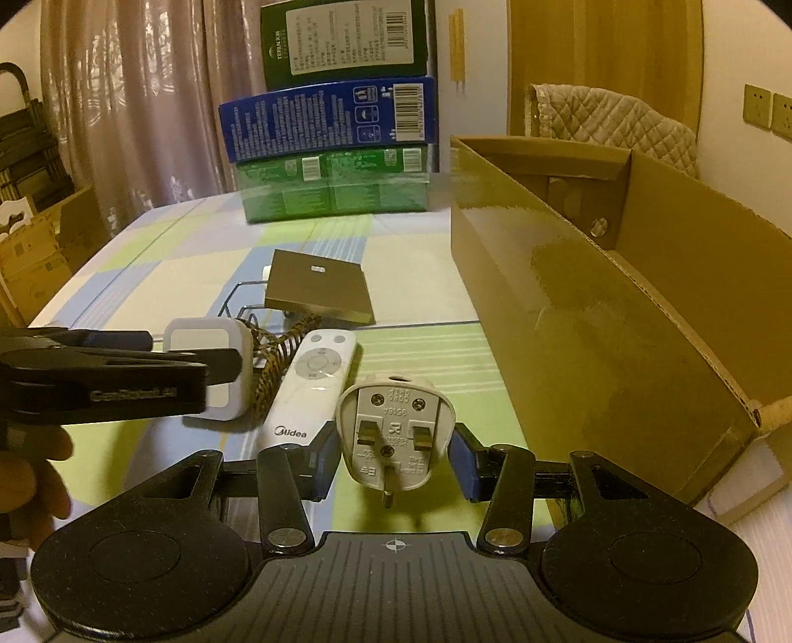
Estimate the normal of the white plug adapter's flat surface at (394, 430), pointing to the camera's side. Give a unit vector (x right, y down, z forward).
(-0.01, -0.09, -1.00)

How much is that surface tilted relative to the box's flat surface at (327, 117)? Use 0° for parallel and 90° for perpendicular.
43°.

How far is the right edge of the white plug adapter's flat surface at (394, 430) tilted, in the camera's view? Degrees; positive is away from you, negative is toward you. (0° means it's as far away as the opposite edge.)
-1

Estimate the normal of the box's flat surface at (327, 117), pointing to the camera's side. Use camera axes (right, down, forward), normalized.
(-0.02, 0.61, -0.79)

